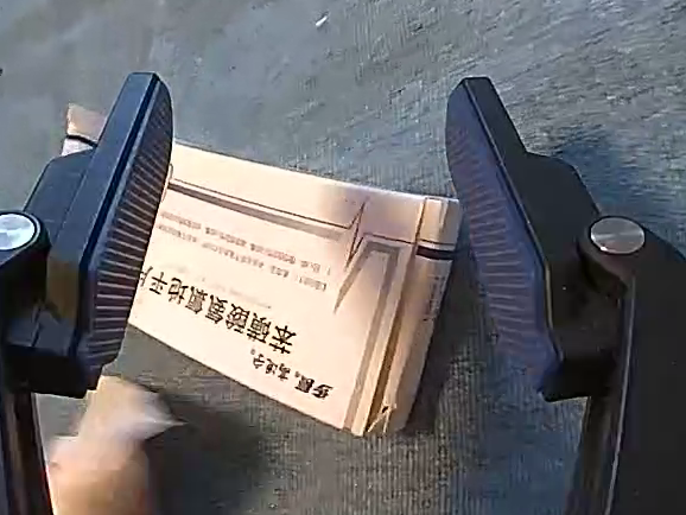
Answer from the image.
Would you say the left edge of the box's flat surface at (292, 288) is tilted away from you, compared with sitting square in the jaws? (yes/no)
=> Yes
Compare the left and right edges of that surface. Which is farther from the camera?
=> The left edge
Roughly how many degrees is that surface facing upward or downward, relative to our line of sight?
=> 7° upward
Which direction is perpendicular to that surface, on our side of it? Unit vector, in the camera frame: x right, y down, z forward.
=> (-0.60, -0.11, -0.79)
